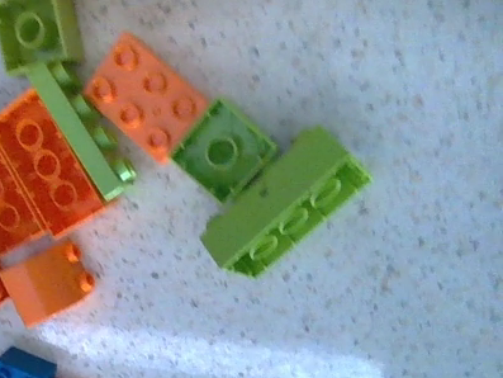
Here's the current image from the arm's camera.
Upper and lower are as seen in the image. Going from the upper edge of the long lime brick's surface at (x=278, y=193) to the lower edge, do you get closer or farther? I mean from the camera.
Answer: closer
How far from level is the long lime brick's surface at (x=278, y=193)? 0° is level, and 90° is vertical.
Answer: 36°
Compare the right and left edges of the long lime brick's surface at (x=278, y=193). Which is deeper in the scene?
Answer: left
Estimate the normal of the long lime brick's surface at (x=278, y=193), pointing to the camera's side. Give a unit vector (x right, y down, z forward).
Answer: (-0.46, -0.31, -0.84)
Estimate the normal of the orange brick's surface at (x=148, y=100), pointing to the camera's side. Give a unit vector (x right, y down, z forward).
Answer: (-0.02, 0.10, -0.99)
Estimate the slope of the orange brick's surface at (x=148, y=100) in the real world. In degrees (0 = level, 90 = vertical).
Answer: 4°
